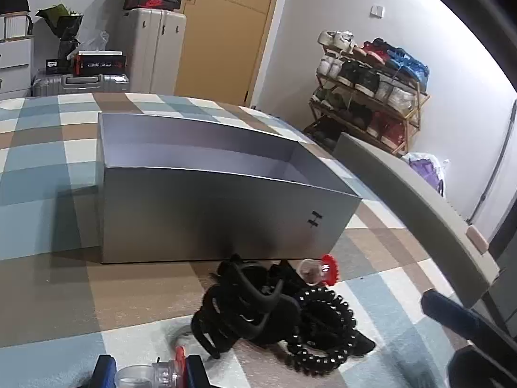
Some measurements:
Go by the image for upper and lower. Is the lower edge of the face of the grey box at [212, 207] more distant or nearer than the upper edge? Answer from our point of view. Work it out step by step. Normal (right, down, forward): x=0.44, y=0.53, z=-0.72
Result: more distant
